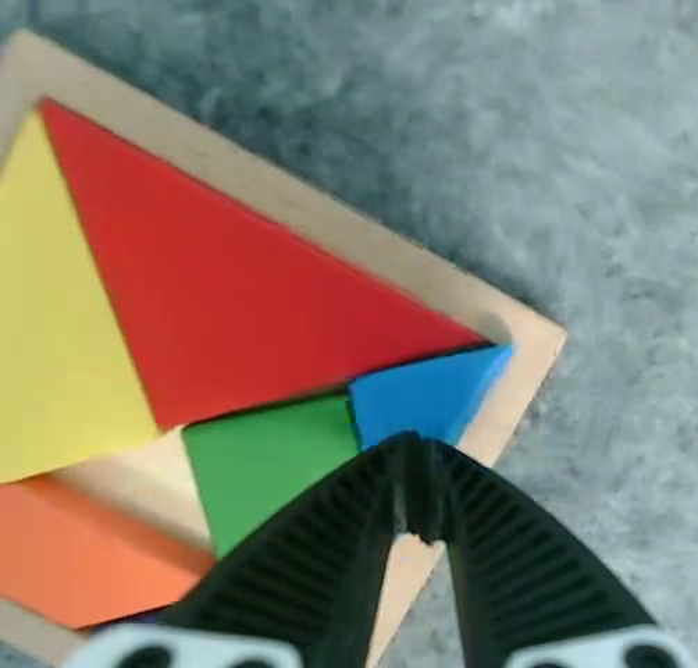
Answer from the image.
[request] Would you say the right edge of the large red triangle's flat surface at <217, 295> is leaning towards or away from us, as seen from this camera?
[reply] Towards us
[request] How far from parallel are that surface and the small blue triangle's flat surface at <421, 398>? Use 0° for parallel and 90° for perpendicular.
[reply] 5°
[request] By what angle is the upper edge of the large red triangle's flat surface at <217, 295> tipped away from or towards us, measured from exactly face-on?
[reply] Towards us by 7°
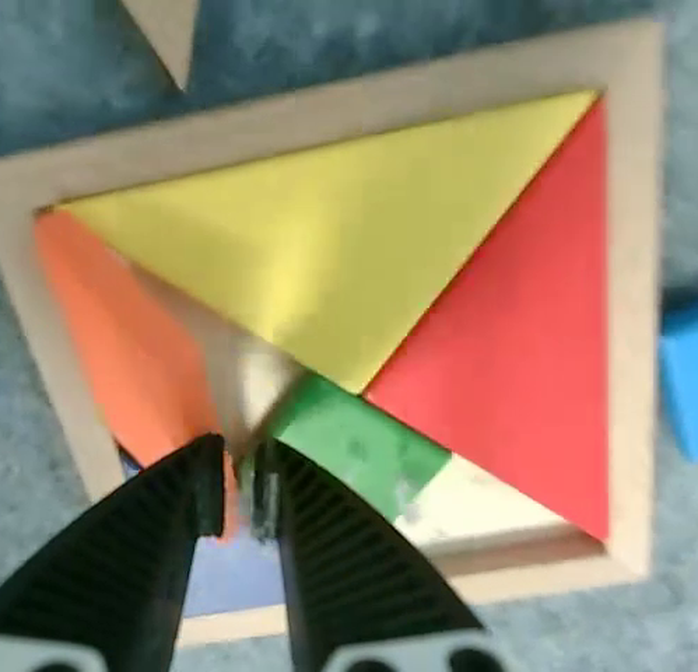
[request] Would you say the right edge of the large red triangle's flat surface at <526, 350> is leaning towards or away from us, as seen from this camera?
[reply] Away from us
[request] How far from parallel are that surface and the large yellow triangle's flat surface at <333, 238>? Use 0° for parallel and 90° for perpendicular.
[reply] 1°
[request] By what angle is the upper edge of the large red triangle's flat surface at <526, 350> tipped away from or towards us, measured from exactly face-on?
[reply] Towards us by 25°
